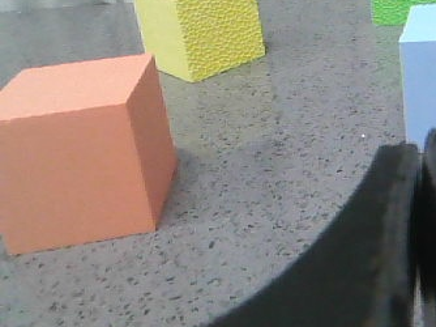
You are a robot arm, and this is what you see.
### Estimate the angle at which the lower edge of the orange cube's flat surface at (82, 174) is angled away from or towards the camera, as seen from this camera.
Away from the camera by 30 degrees.

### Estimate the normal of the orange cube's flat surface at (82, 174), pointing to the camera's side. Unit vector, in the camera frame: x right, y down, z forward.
(-0.06, 0.49, -0.87)

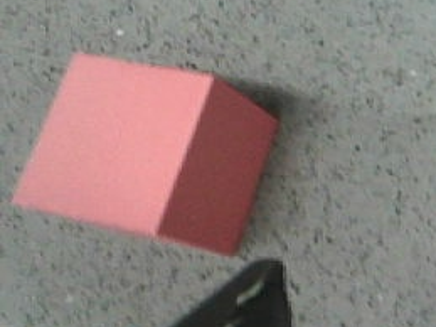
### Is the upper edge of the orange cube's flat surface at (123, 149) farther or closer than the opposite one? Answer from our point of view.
Farther.

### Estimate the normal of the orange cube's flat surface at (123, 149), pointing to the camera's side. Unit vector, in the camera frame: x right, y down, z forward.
(-0.45, -0.24, -0.86)

